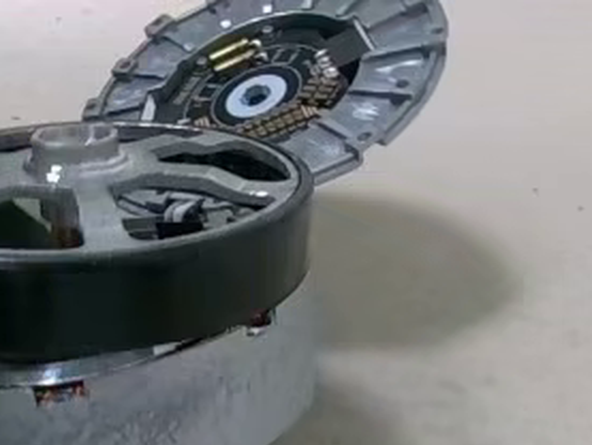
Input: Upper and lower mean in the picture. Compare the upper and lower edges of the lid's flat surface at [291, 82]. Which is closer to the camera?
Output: Lower
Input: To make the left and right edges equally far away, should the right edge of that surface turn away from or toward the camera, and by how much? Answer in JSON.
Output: {"turn": "away", "degrees": 7}
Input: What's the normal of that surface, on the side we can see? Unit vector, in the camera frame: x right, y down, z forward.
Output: (-0.06, -0.70, -0.71)
